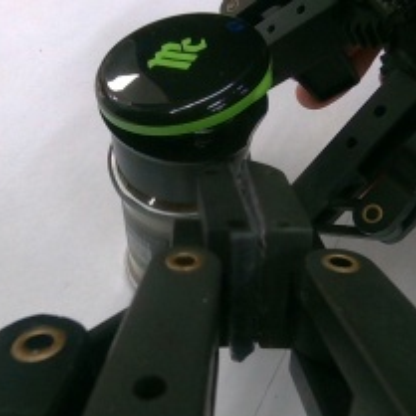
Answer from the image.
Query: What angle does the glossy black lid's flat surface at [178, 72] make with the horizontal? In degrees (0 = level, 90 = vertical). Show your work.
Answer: Normal (right, down, forward): [-0.09, -0.53, -0.84]
Up: [0.09, -0.53, -0.84]
Result: 11 deg.
